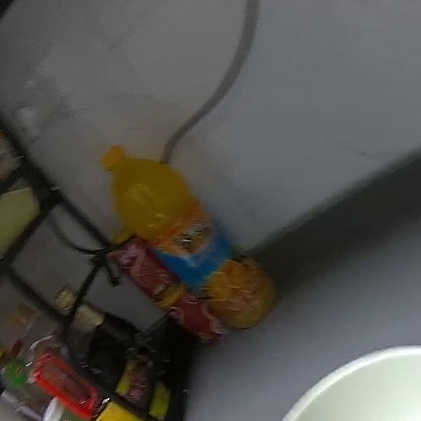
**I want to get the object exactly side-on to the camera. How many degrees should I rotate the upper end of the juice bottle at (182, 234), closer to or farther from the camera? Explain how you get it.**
Ends: upper (110, 149); lower (261, 318)
Axis, lower to upper (right, down, forward): x=-0.66, y=-0.74, z=-0.12
Result: turn it farther from the camera by 7°

